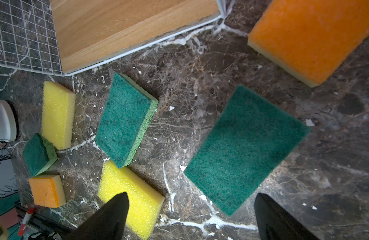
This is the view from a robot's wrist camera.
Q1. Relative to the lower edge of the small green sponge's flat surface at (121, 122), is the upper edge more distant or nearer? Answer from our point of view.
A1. nearer

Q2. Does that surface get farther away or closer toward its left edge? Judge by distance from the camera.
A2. farther away

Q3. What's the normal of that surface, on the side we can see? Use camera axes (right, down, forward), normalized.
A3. (-0.43, 0.11, -0.90)

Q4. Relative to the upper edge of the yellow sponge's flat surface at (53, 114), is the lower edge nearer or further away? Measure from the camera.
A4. further away

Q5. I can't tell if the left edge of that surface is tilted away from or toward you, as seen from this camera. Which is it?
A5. away

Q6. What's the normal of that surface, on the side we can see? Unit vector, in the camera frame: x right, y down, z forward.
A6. (-0.39, 0.11, -0.92)

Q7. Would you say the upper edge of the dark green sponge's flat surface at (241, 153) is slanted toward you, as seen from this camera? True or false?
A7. true

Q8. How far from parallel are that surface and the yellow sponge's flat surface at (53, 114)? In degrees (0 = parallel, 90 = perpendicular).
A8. 3 deg

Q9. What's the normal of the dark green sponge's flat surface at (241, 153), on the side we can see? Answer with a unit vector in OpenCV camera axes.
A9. (-0.44, 0.11, -0.89)

